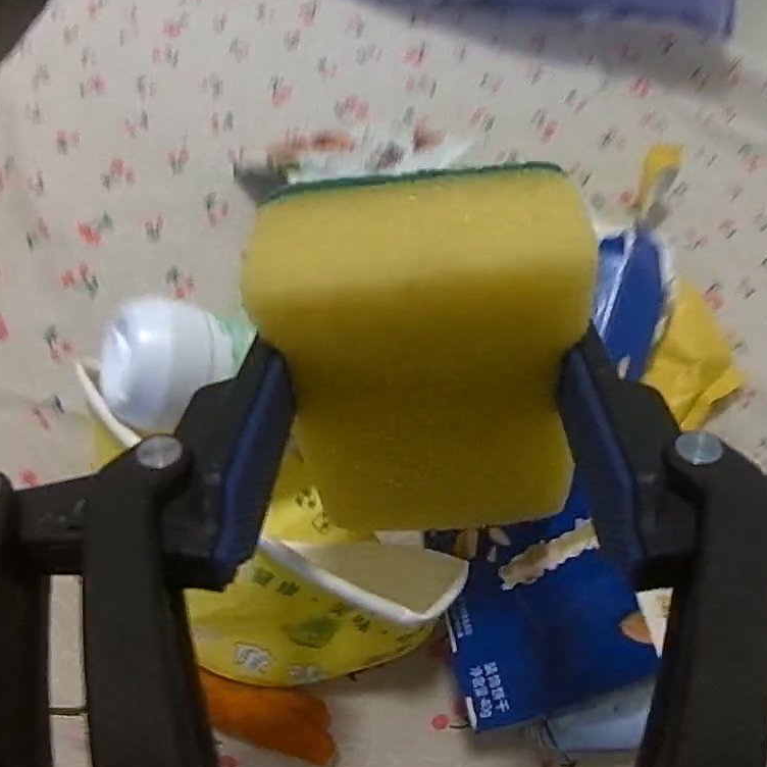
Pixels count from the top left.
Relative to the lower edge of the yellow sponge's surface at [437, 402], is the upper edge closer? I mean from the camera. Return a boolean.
True
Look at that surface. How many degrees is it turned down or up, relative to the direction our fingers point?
12 degrees down.
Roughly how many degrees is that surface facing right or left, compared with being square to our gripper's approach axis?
0 degrees.
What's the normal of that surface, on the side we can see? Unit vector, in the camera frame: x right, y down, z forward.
x=-0.05, y=0.73, z=-0.69
